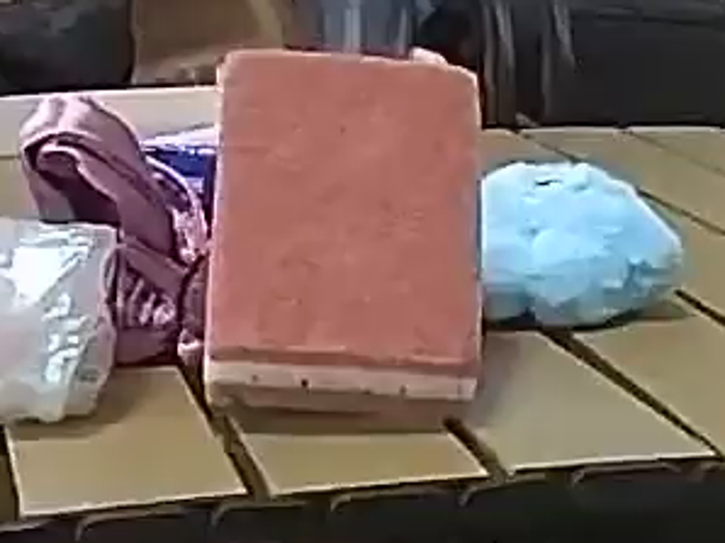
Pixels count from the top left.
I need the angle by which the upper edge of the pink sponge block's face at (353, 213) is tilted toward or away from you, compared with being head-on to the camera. Away from me by 33 degrees.
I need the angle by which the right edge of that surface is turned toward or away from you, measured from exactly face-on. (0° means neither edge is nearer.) Away from me by 5 degrees.
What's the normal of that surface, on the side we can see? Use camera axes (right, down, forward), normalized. x=0.07, y=-0.51, z=-0.86
